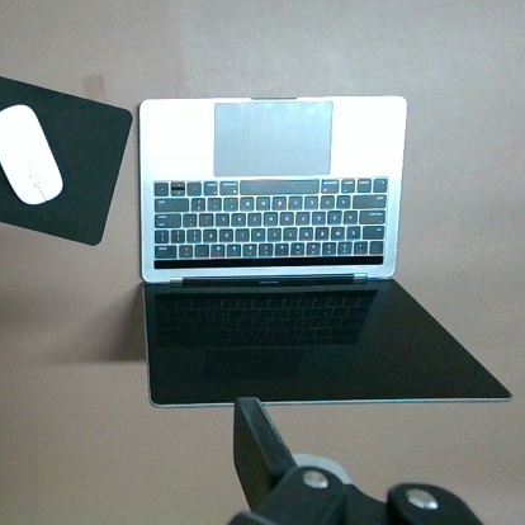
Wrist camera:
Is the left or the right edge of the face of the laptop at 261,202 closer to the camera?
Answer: The left edge
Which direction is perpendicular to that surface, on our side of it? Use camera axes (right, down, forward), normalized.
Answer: [0.27, 0.23, -0.93]
